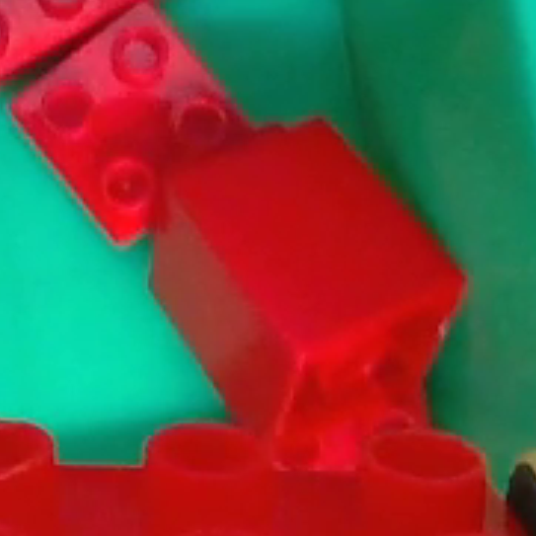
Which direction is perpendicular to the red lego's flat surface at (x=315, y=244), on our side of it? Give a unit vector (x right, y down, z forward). [0.11, -0.55, -0.83]
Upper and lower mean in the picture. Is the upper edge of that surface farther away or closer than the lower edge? Farther away.
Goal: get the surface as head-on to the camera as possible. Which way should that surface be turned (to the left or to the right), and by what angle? Turn it left by 10 deg.
